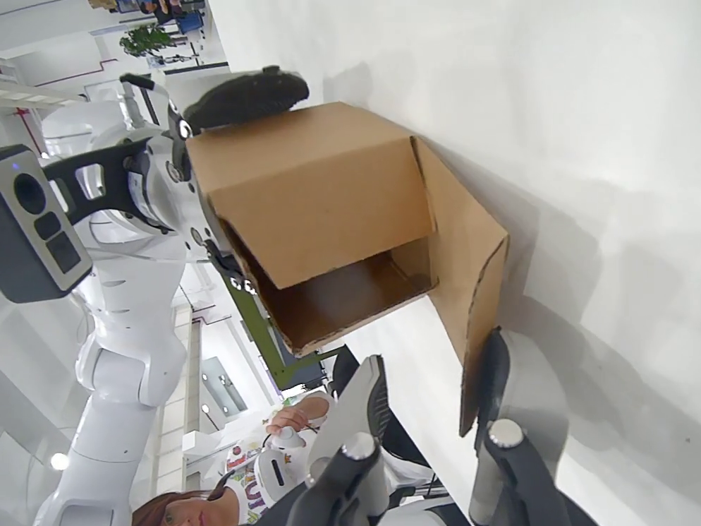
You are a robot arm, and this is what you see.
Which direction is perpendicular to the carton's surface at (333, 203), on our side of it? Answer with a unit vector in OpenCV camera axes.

[0.29, 0.22, -0.93]

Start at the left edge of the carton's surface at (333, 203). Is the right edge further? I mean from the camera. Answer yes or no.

yes

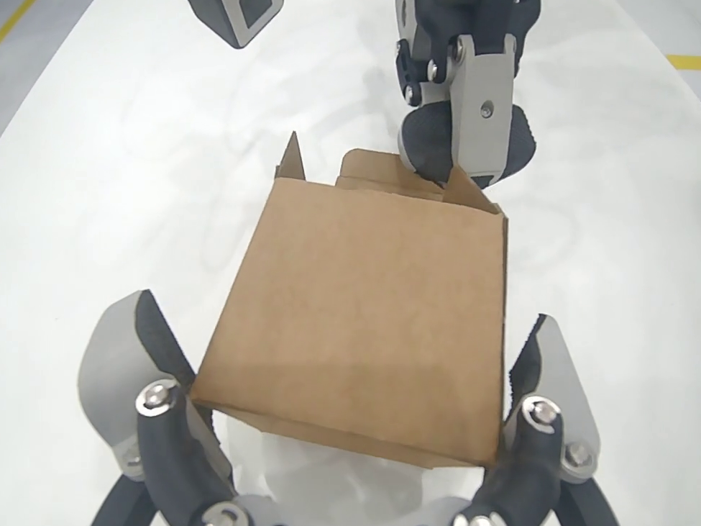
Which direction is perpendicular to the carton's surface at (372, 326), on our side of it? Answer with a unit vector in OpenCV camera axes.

[0.02, -0.50, -0.86]

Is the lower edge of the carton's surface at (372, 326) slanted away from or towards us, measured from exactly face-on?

towards us

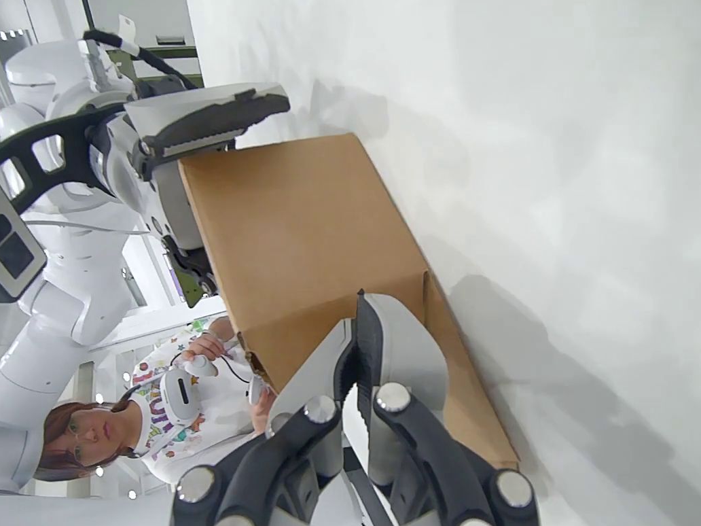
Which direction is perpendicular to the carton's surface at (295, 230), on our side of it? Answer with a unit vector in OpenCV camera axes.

[0.15, -0.47, -0.87]

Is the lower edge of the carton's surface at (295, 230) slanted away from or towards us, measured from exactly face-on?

towards us

